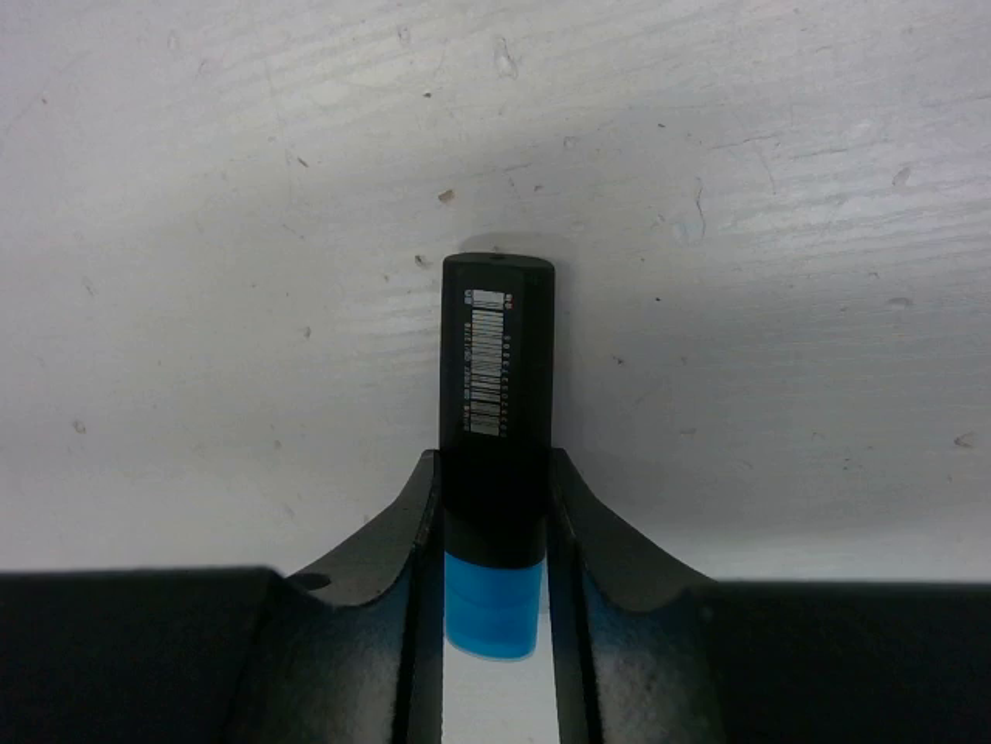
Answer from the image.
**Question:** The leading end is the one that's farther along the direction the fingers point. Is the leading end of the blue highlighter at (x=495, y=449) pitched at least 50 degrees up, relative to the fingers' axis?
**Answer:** Yes

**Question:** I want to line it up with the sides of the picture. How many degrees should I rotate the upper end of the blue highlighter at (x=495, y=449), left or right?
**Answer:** Turn it left by 1 degree

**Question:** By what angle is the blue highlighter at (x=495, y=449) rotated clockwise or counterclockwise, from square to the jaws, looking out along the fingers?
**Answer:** Clockwise by 2 degrees

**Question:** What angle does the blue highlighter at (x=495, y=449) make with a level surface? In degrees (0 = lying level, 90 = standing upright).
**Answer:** 4 degrees

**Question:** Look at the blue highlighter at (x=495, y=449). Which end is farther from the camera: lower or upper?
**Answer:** Lower

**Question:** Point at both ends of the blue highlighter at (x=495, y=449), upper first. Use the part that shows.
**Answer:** (x=499, y=253) and (x=491, y=659)

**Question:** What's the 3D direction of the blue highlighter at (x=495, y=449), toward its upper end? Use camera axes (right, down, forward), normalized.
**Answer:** [0.02, -0.94, -0.33]

